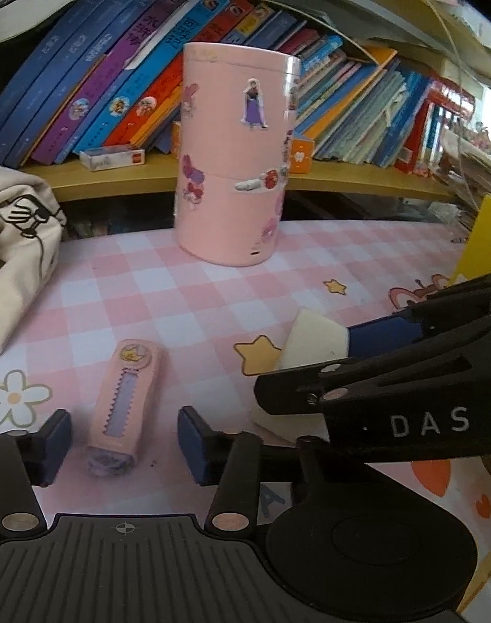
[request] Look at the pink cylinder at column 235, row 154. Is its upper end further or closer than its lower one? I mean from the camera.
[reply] closer
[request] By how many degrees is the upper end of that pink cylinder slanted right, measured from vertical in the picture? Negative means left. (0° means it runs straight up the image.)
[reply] 8
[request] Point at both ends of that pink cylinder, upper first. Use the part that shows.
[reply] column 247, row 47 and column 218, row 263
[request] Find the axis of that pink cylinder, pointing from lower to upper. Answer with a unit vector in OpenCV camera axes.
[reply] (0.23, -0.76, -0.61)
